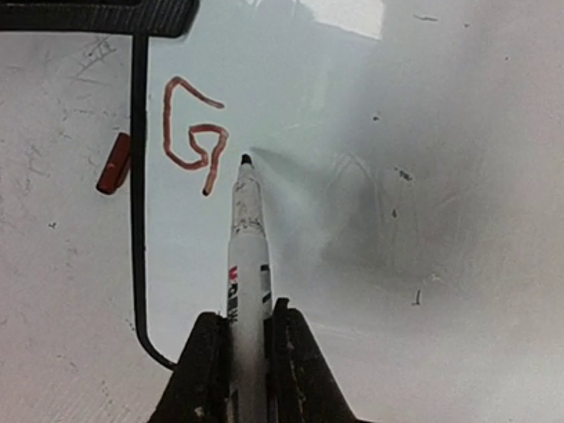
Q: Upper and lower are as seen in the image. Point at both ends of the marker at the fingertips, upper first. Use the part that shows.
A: [247, 155] and [249, 422]
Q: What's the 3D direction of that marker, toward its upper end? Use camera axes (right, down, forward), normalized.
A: x=-0.06, y=-0.64, z=0.77
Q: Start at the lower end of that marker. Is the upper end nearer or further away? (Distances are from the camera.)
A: Further away
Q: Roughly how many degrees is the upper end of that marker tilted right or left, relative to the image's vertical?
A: 0°
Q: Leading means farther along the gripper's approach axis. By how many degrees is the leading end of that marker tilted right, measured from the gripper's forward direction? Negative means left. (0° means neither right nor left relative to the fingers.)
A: 0
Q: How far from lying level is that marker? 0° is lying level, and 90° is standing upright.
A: 25°
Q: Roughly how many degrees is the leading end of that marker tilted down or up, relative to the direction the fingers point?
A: 1° down
